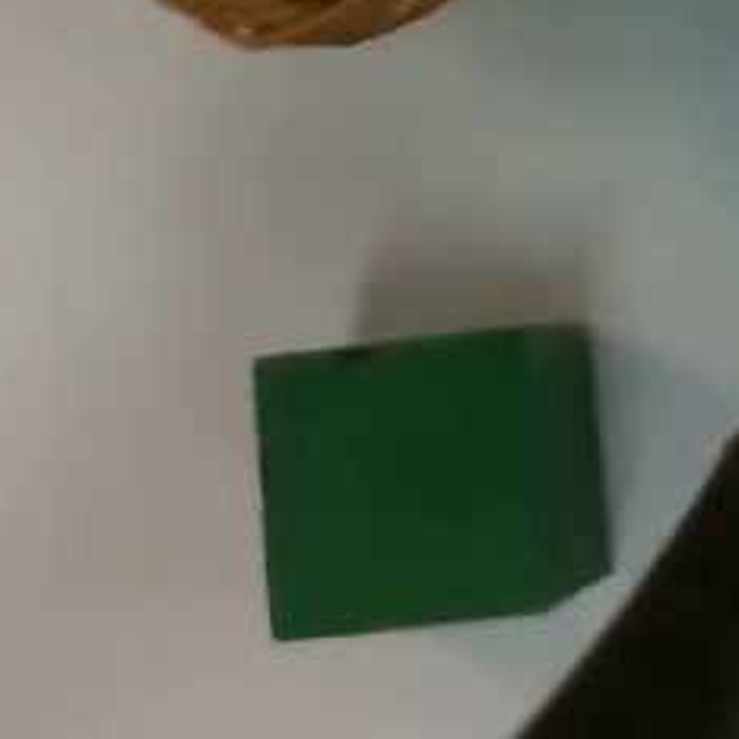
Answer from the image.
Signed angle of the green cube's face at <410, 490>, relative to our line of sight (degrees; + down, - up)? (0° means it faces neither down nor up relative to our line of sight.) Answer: 4
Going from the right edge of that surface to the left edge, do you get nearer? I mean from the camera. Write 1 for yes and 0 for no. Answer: 0
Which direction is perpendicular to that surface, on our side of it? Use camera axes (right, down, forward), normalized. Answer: (-0.32, 0.00, -0.95)
